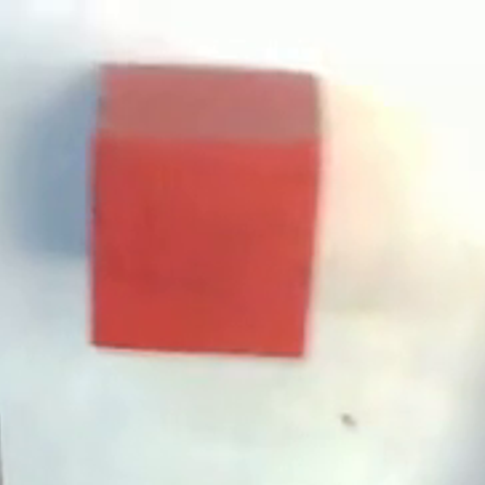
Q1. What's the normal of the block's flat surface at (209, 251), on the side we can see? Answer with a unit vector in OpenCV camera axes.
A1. x=0.01, y=0.41, z=-0.91

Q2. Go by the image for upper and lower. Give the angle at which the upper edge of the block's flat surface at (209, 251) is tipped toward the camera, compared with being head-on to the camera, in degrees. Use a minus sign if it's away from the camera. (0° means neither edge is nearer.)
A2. 24

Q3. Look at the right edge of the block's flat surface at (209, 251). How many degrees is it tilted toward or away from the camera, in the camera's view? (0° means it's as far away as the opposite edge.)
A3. 0 deg.

